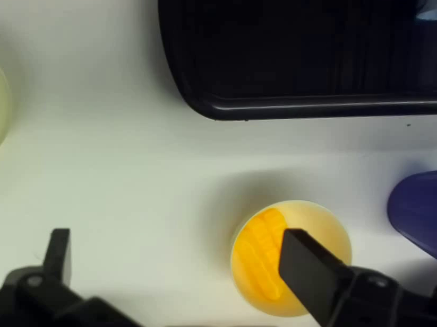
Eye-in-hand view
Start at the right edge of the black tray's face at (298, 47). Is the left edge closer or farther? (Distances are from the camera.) Closer
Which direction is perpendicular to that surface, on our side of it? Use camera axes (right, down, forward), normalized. (0.30, 0.08, -0.95)
